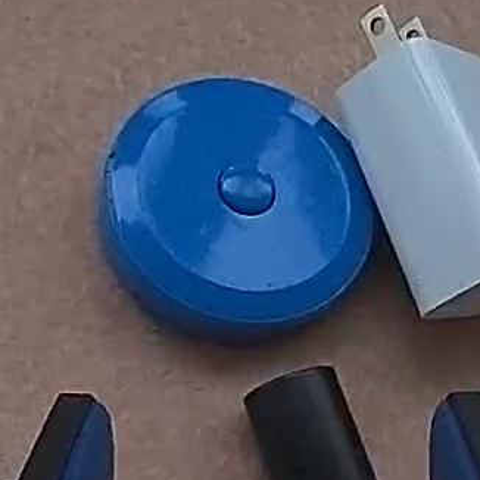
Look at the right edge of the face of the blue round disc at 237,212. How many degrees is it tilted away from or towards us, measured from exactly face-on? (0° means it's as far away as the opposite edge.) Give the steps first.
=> Normal (right, down, forward): x=0.21, y=-0.40, z=-0.89
Result: away by 13°
